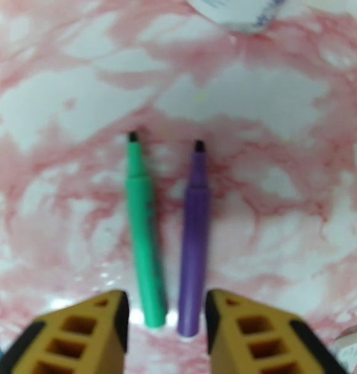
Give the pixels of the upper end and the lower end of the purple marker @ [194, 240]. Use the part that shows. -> [199, 140] and [187, 336]
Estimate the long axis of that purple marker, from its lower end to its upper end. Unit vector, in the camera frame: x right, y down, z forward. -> [0.04, -1.00, 0.00]
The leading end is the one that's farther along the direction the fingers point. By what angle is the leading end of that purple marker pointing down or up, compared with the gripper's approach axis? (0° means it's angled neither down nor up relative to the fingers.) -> 60 degrees up
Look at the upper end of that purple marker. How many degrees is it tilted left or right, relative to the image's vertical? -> 4 degrees right
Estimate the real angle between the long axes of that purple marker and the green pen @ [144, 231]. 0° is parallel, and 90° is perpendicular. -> 9 degrees
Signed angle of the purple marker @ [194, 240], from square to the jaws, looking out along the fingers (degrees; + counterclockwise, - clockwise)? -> -4
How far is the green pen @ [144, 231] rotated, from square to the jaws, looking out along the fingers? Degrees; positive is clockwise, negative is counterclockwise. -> -6
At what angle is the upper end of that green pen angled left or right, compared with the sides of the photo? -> 7 degrees left
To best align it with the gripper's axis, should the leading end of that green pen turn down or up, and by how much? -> turn it 61 degrees down
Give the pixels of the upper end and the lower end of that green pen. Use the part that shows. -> [133, 131] and [157, 327]
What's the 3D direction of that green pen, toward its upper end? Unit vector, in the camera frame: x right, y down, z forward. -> [-0.11, -0.99, -0.01]
